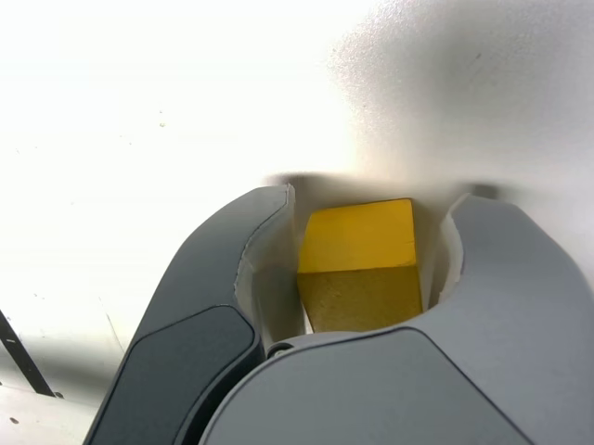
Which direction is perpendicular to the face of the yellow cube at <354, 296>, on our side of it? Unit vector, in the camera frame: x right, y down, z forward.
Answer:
x=-0.19, y=0.48, z=-0.86
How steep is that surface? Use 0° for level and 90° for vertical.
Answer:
3 degrees
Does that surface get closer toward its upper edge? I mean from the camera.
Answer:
yes
